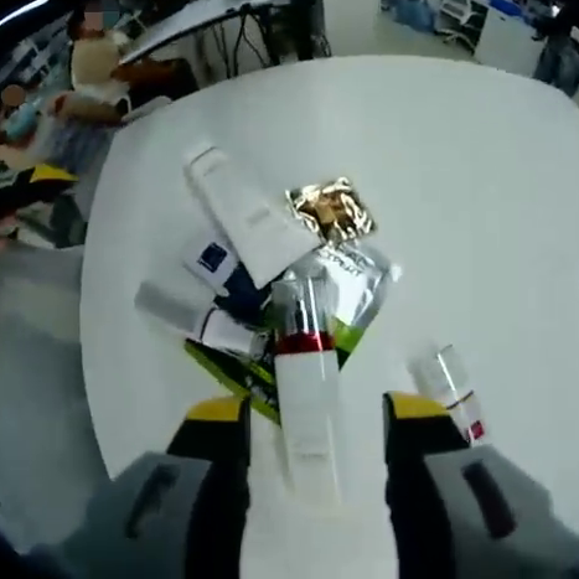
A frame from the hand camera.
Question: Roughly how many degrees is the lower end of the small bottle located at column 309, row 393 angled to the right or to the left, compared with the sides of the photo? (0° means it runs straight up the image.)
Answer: 4° to the right.

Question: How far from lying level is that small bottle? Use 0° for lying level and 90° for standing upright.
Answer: 1°.

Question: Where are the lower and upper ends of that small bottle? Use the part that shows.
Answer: column 319, row 509 and column 302, row 273

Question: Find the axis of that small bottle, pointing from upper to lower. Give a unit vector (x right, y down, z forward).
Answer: [0.04, 0.96, -0.28]

